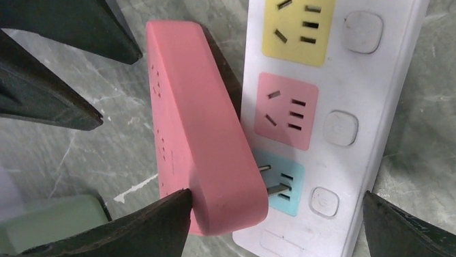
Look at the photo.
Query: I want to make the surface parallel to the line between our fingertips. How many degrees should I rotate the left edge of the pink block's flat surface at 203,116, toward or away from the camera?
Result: turn it 18° away from the camera
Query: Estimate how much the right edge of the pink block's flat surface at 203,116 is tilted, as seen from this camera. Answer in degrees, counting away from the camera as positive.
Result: 6
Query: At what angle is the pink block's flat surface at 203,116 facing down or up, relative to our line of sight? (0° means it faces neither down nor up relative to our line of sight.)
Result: 35° up
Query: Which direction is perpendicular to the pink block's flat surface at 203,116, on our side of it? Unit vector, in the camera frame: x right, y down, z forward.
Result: (0.15, -0.54, -0.83)
